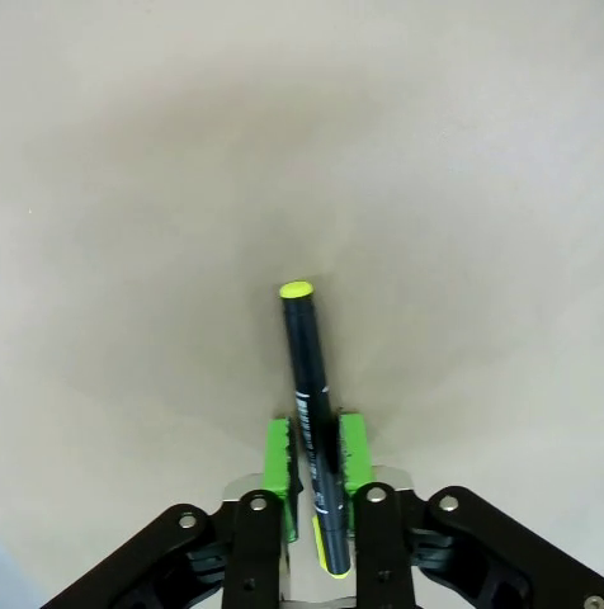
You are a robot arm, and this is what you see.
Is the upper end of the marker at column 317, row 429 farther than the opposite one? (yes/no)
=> No
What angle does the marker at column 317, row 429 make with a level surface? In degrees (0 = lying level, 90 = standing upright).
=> 3°
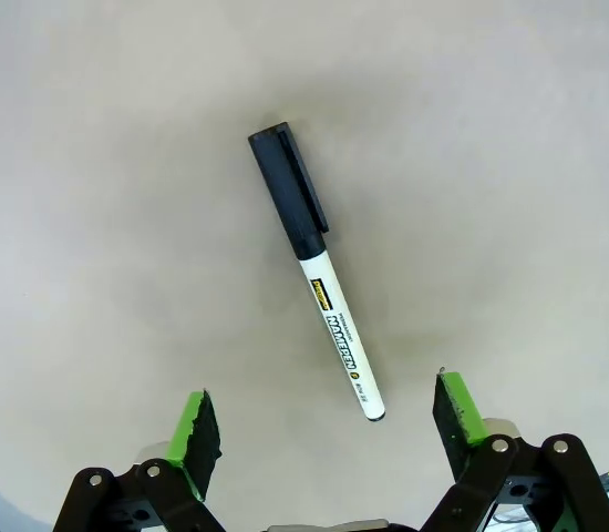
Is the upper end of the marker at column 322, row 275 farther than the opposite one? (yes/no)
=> No
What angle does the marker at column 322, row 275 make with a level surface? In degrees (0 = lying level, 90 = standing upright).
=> 1°
